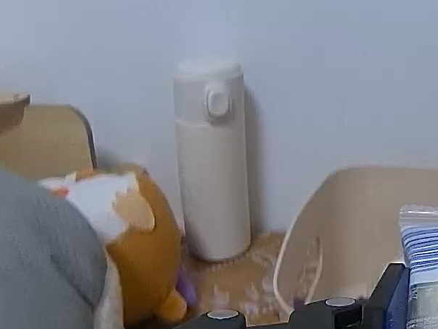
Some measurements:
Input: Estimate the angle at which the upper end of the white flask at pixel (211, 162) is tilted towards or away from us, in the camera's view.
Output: 25° towards us
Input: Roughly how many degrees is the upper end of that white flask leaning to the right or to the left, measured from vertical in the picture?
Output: 4° to the left
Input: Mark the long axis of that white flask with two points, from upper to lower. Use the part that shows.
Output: (206, 62) and (222, 261)
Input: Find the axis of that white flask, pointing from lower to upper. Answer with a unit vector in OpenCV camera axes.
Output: x=-0.07, y=-0.91, z=-0.42
